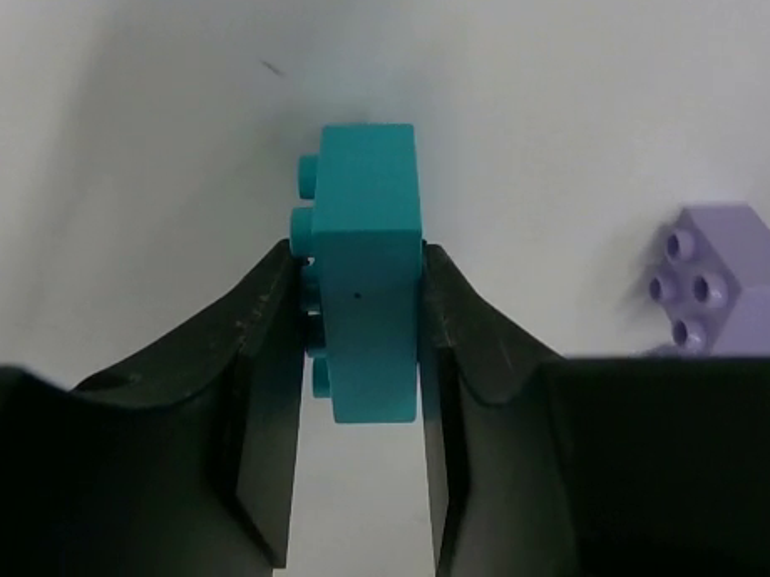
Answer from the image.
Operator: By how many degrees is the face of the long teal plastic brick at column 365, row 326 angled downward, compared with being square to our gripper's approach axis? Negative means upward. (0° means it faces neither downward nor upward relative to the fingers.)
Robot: -15
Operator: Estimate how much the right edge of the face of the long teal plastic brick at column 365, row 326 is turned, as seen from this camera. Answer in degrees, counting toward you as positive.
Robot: -1
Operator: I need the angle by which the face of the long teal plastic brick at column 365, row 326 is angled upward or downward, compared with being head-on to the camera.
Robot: downward by 48 degrees
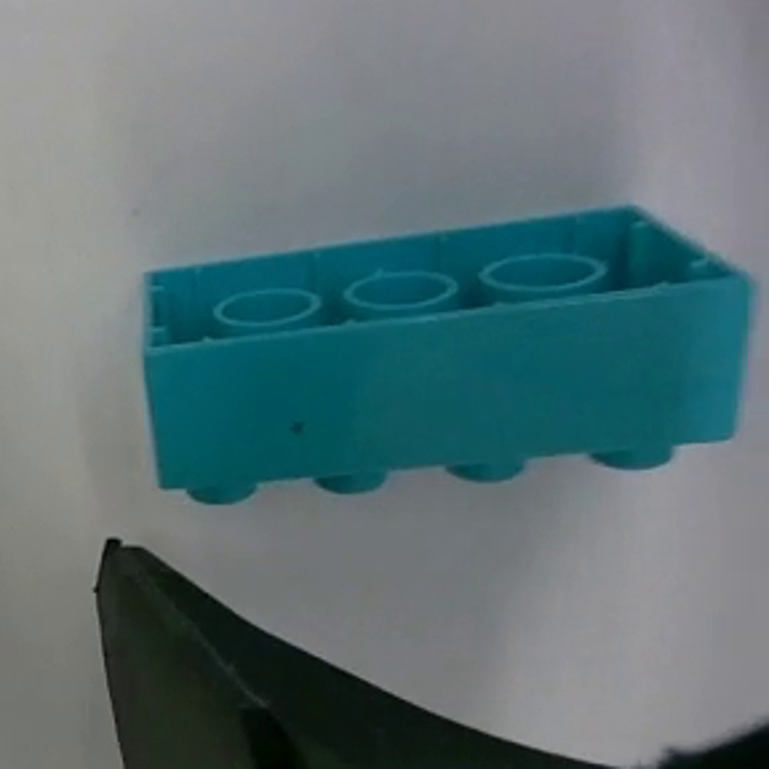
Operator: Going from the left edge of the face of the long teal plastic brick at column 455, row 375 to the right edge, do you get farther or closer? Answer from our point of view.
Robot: farther
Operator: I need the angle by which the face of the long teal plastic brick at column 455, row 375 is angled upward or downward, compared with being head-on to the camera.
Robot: downward by 22 degrees
